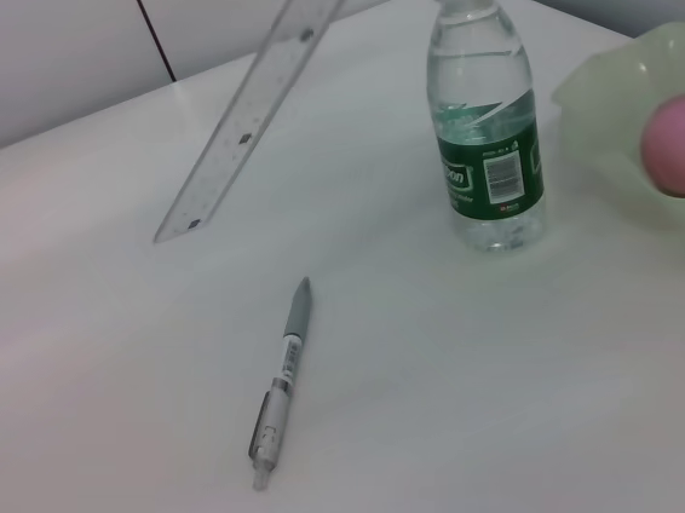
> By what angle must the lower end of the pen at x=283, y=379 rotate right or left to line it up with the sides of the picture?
Turn it right by 14°.
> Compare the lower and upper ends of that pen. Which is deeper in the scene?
Upper.
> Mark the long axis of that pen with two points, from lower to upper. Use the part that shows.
x=256, y=490 and x=308, y=277
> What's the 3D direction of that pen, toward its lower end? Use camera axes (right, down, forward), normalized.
x=-0.12, y=0.63, z=-0.77
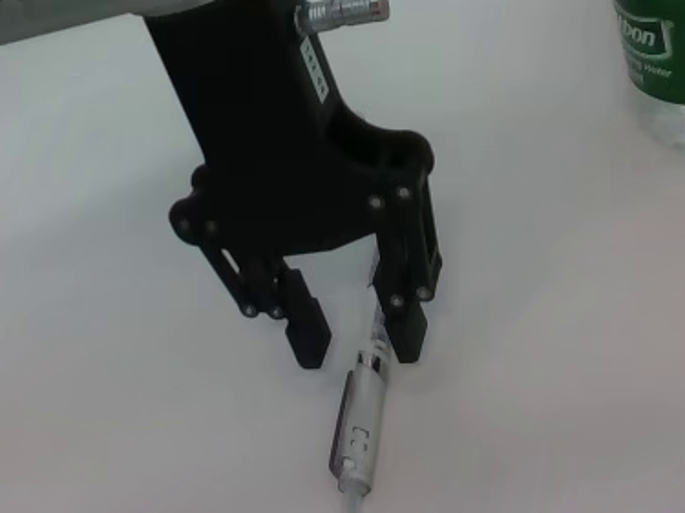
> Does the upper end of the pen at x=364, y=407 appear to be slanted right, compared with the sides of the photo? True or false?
True.
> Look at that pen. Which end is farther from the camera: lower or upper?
Upper.
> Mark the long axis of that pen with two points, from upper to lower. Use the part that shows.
x=384, y=308 and x=342, y=511
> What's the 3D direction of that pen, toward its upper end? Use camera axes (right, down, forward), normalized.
x=0.20, y=-0.73, z=0.66
